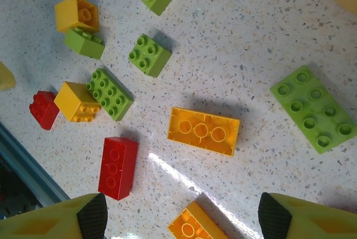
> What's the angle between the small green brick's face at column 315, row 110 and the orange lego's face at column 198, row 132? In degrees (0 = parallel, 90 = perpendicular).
5°.
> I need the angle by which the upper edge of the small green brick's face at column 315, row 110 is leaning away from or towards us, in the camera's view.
3° away.
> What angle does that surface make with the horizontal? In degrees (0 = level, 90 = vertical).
2°.
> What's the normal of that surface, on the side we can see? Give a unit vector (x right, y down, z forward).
[-0.45, -0.01, -0.89]
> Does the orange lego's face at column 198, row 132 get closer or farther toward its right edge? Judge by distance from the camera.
Closer.
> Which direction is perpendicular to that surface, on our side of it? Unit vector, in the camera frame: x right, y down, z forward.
[-0.41, -0.09, -0.91]
